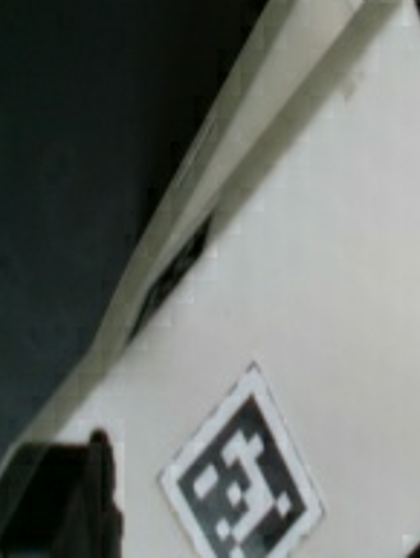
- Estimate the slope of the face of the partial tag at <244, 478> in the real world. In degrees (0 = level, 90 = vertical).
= 3 degrees.
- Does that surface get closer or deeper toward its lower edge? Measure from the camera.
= Deeper.
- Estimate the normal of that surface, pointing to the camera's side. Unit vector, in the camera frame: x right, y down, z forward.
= x=-0.11, y=0.34, z=-0.93
